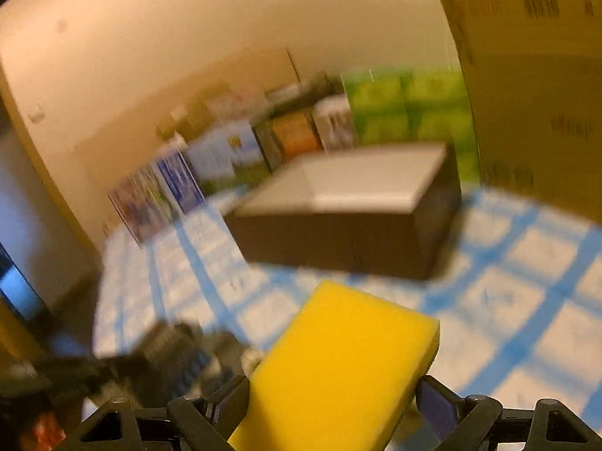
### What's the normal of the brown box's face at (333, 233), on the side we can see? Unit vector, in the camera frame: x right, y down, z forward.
(-0.53, 0.56, -0.64)

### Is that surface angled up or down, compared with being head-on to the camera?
Down

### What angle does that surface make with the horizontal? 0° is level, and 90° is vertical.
89°

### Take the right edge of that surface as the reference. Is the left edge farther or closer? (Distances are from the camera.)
Farther

